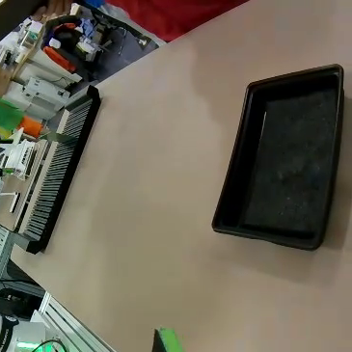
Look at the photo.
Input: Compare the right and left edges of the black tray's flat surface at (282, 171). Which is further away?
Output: the left edge
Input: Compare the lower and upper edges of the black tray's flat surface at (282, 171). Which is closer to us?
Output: the lower edge
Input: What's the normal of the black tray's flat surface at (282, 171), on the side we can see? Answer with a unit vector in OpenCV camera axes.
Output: x=-0.73, y=-0.42, z=-0.54
